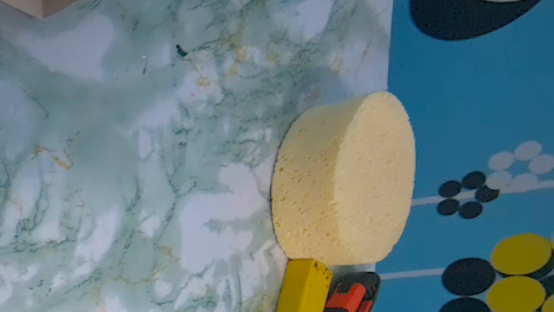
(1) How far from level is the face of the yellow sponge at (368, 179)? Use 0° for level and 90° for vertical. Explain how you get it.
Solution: Normal (right, down, forward): (0.87, -0.11, -0.47)
Up: (0.89, -0.10, -0.44)
Result: 2 degrees
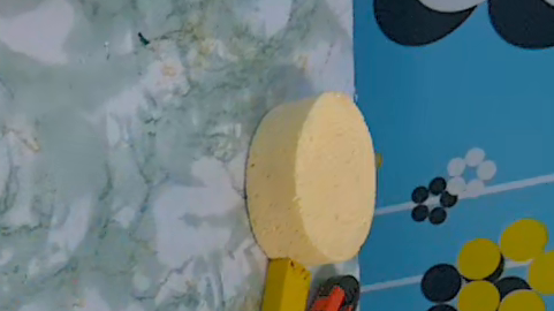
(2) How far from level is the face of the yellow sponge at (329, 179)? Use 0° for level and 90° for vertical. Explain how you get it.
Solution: Normal (right, down, forward): (0.84, -0.16, -0.51)
Up: (0.86, -0.15, -0.49)
Result: 2 degrees
